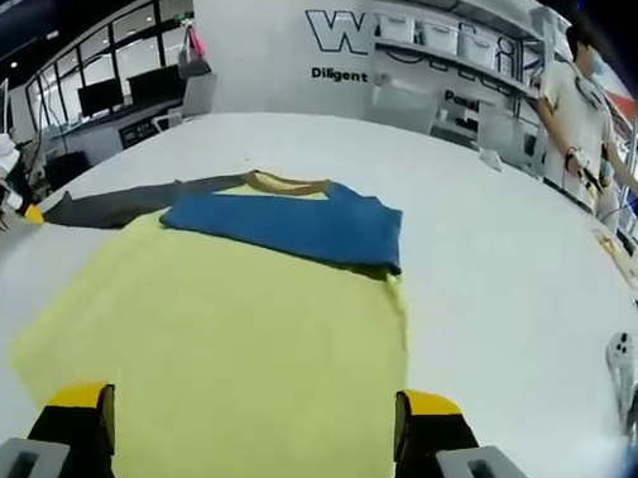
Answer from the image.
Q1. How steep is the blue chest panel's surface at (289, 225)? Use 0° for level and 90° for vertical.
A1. 1°.

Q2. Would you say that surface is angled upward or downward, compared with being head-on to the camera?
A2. Up.

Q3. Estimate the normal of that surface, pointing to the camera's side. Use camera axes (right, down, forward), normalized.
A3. x=0.08, y=-0.80, z=-0.59

